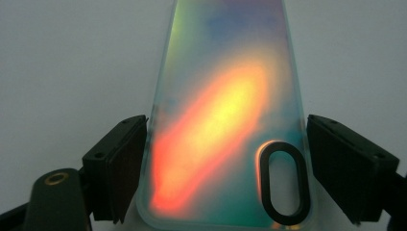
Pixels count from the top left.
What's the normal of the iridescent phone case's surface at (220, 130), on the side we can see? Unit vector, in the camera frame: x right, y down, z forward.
x=0.01, y=-0.39, z=-0.92
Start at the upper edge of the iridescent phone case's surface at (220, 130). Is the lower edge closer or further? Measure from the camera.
closer
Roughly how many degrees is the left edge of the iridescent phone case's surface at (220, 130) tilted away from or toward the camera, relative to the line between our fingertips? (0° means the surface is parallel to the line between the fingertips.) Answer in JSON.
{"direction": "toward", "degrees": 1}
